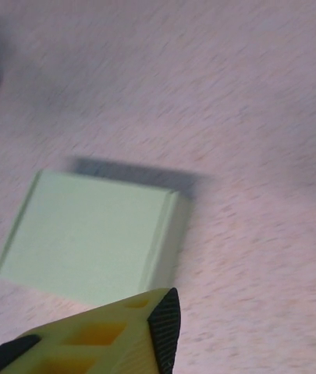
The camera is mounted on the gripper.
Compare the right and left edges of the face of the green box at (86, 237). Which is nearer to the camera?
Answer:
Right
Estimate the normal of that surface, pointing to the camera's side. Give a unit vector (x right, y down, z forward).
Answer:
(-0.46, -0.31, -0.83)
